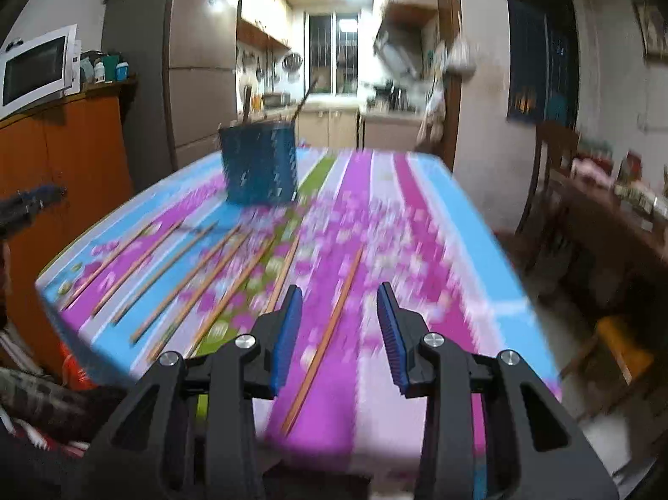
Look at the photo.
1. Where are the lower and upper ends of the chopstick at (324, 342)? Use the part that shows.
(284, 435) and (362, 246)
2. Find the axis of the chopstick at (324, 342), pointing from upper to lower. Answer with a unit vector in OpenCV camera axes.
x=-0.29, y=0.55, z=-0.79
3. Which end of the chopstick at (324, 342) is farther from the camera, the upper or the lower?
upper
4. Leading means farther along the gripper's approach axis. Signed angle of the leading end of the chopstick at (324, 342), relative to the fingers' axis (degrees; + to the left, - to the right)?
-16
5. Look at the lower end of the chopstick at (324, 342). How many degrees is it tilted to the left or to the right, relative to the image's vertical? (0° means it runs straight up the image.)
22° left
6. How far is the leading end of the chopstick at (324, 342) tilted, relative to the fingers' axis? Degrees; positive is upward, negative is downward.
15
